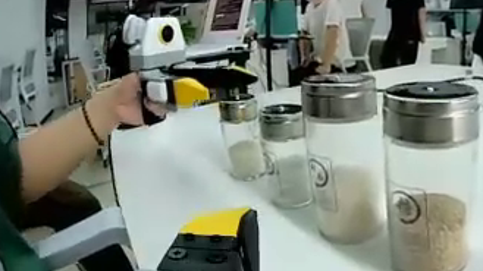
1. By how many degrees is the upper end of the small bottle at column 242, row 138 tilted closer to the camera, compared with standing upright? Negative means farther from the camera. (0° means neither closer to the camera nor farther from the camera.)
-1
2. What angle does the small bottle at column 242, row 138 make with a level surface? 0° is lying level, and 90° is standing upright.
88°
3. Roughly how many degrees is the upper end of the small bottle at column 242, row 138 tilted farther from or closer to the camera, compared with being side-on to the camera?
Closer to the camera by 18°
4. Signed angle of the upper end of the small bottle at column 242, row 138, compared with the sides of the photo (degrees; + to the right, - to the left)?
-11
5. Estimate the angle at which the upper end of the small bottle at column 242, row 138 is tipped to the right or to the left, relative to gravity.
To the left by 2°
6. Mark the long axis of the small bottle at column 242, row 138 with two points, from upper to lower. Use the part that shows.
column 235, row 95 and column 251, row 179
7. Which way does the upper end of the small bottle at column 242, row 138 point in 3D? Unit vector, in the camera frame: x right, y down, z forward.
[-0.17, -0.94, -0.29]
